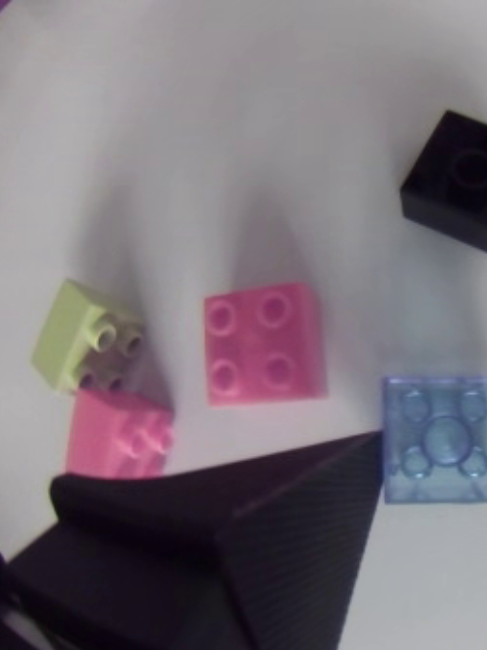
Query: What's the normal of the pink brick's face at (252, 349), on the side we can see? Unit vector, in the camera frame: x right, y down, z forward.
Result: (-0.37, -0.19, -0.91)
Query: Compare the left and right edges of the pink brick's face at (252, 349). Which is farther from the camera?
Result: left
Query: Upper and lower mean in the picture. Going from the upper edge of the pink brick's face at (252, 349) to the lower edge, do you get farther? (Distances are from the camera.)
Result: no
